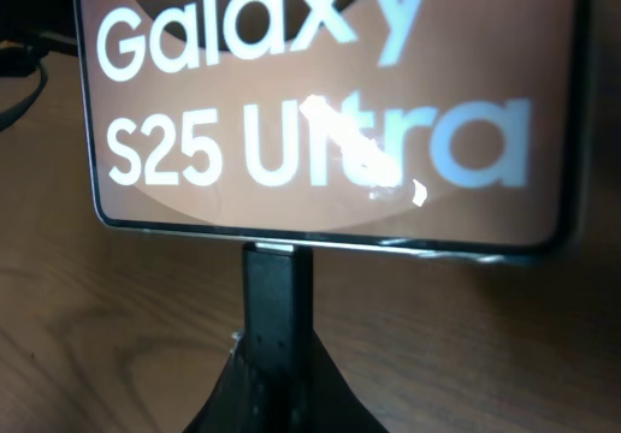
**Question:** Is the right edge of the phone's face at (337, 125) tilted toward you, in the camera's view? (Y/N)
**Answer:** Y

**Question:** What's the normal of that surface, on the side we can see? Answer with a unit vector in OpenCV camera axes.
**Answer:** [-0.27, 0.18, -0.95]

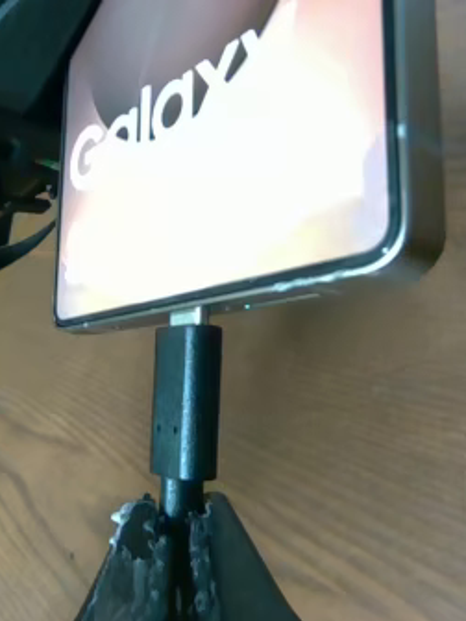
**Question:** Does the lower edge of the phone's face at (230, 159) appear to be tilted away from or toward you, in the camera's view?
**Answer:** toward

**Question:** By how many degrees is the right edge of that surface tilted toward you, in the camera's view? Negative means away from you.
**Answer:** 48

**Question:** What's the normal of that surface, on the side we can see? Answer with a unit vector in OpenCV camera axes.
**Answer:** [-0.71, -0.11, -0.70]

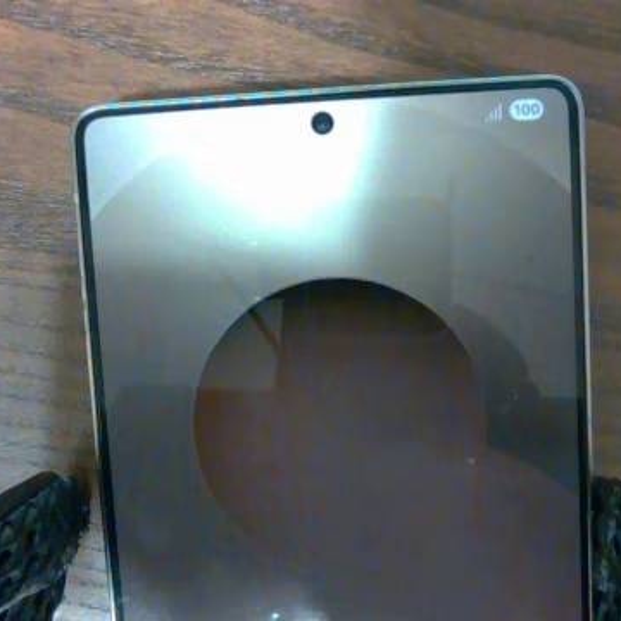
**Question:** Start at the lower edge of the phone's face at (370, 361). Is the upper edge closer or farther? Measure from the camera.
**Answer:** closer

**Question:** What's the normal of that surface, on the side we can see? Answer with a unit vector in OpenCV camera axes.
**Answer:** [-0.04, 0.10, -0.99]

